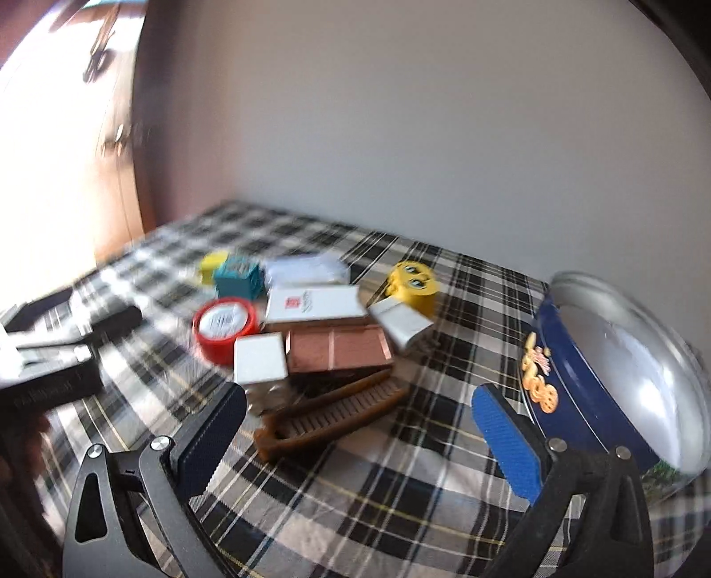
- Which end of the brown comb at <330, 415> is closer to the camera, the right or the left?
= the left end
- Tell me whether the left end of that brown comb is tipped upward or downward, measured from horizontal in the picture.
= downward
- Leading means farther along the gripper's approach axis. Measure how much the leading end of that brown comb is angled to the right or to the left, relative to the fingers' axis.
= to the right by 59 degrees
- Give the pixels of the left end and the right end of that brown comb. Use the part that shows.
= <253, 443> and <405, 382>
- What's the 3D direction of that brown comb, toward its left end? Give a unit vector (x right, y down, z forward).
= x=-0.86, y=0.20, z=-0.47
